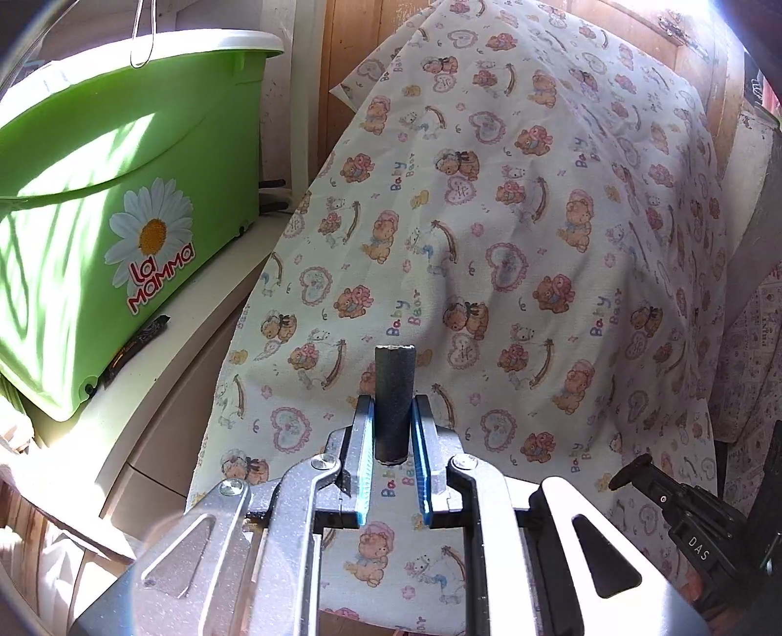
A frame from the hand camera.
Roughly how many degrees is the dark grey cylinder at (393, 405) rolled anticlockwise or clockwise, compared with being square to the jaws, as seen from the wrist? 2° clockwise
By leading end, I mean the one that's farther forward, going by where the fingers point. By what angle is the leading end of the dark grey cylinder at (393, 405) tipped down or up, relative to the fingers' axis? 70° up
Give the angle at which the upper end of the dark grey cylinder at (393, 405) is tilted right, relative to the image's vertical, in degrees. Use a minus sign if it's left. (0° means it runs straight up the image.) 3
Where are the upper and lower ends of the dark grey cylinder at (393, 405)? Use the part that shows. (396, 345) and (391, 465)
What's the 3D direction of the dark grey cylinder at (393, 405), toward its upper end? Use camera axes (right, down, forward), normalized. x=0.04, y=-0.99, z=0.11
